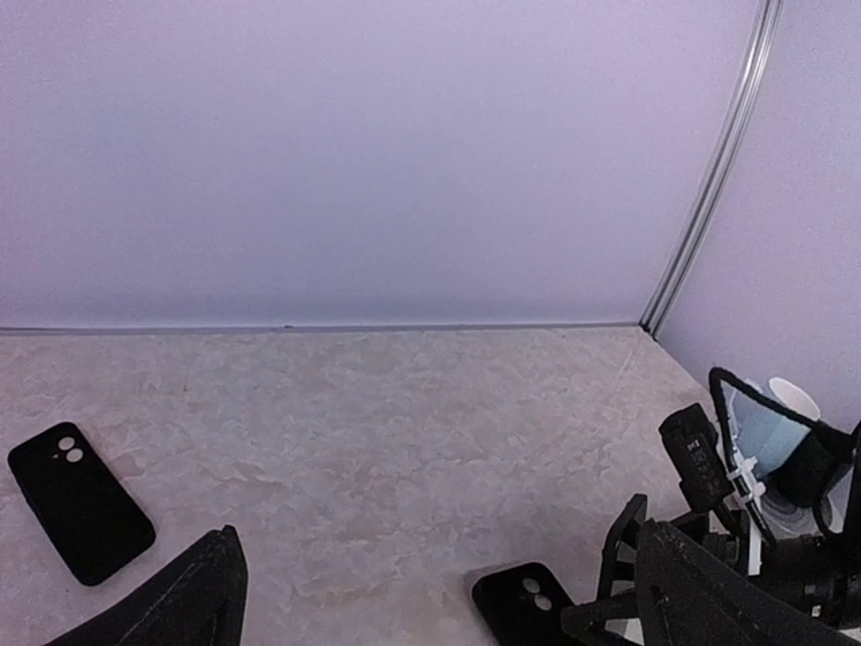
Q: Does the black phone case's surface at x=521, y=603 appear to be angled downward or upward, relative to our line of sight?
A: Up.
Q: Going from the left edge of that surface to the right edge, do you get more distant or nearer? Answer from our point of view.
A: More distant.
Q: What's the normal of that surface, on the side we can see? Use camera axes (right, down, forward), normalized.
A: x=0.24, y=-0.81, z=-0.53
